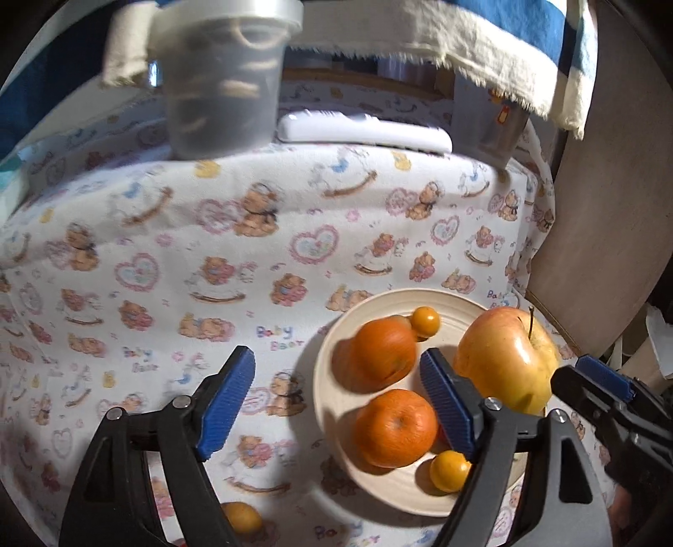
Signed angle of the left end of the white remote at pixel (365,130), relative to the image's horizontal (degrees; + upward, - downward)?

7

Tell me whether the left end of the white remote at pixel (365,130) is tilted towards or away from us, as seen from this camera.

towards us

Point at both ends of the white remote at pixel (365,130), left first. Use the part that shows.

(277,126) and (452,147)

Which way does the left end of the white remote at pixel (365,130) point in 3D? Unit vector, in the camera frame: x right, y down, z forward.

x=-0.98, y=0.03, z=-0.20

